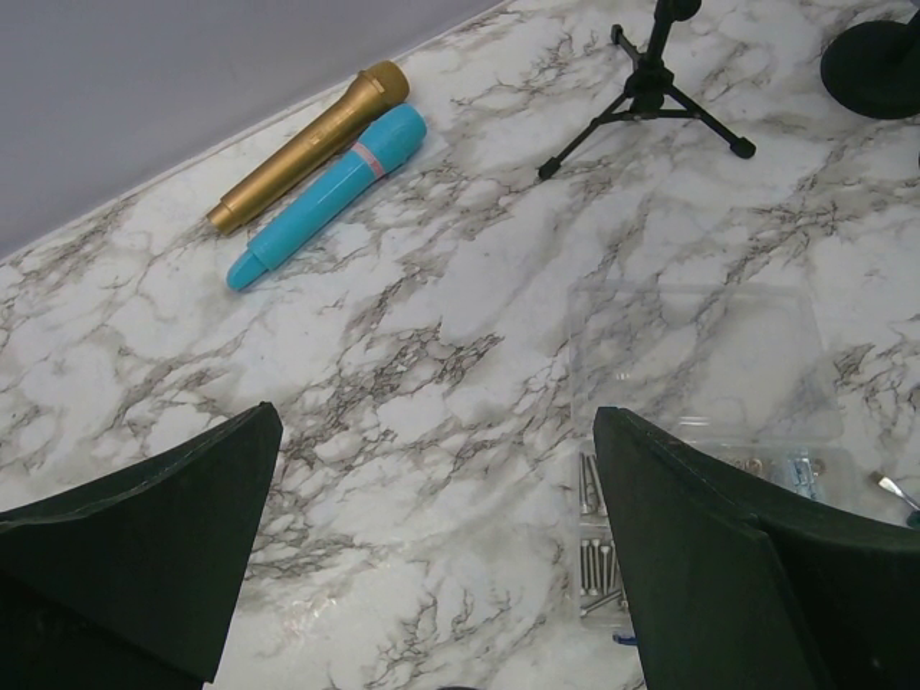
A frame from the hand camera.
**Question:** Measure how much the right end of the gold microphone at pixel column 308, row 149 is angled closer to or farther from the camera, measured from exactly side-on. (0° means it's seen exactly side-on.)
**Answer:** 6 degrees farther

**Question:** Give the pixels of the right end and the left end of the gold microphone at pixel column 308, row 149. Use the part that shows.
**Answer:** column 401, row 71 and column 216, row 227

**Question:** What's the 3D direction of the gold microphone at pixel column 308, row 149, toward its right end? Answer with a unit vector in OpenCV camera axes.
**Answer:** (0.74, -0.67, 0.08)

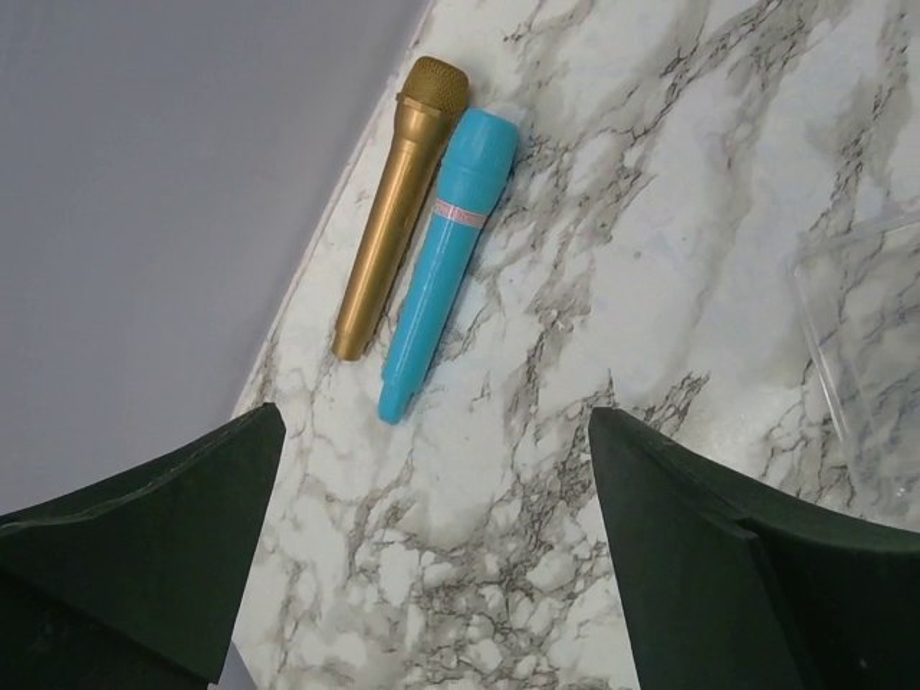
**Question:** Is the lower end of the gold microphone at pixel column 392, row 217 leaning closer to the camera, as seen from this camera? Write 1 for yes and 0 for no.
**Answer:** 0

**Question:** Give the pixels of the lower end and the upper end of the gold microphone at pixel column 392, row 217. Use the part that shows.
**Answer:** column 343, row 358 and column 445, row 62

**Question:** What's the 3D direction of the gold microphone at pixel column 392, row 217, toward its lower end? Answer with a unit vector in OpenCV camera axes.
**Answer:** (-0.37, 0.84, 0.39)

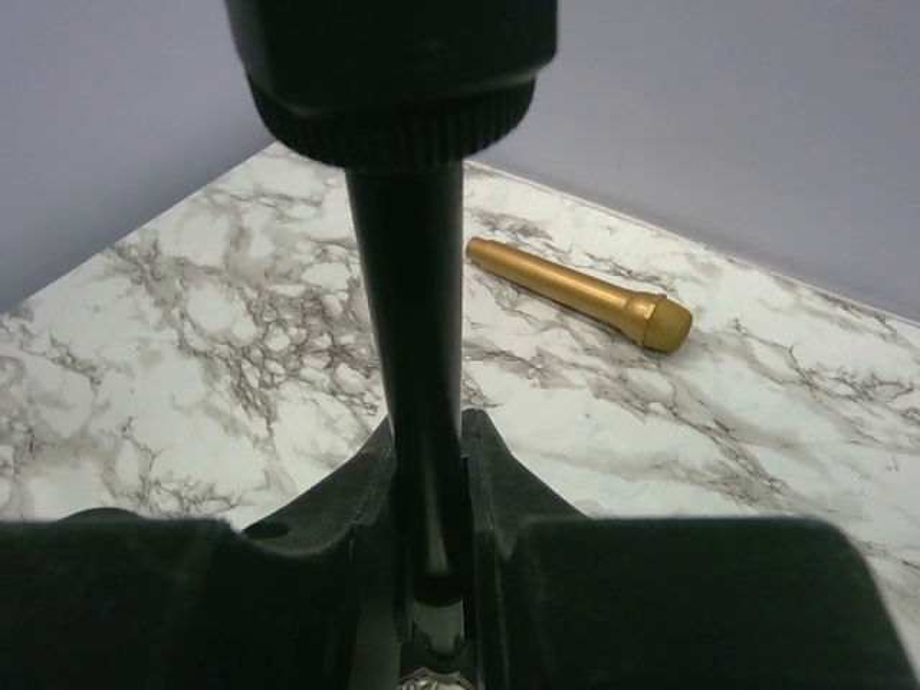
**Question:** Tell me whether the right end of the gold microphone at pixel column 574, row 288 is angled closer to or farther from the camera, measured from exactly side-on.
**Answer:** Closer

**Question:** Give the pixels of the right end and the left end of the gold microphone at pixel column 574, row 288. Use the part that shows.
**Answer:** column 688, row 334 and column 467, row 245

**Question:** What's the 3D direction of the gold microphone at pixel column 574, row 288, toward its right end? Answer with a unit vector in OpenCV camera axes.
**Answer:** (0.76, 0.39, -0.52)

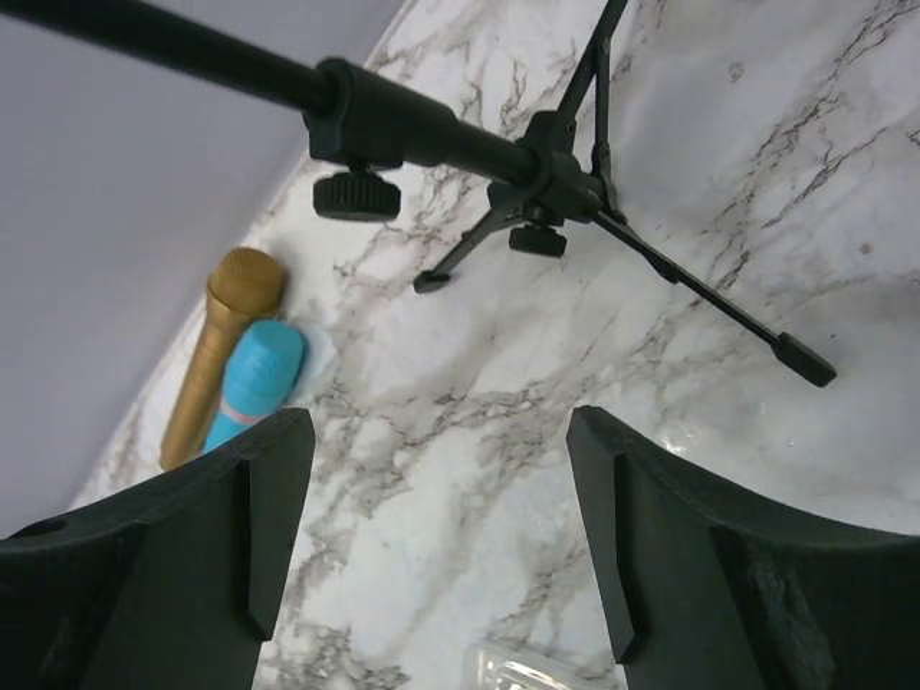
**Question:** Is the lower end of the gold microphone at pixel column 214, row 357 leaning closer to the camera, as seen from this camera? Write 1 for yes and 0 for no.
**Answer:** 0

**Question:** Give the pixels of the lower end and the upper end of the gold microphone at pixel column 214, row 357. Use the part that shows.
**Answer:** column 167, row 470 and column 258, row 250

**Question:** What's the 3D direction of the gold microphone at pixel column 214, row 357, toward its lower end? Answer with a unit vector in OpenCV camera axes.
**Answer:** (-0.51, 0.67, 0.54)

